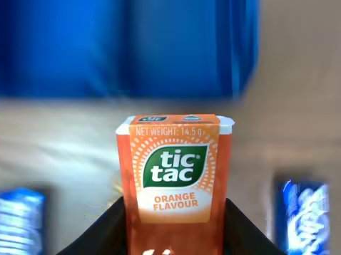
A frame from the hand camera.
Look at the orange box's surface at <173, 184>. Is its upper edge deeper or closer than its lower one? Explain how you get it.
Normal (right, down, forward): x=0.01, y=0.20, z=-0.98
Result: Closer.
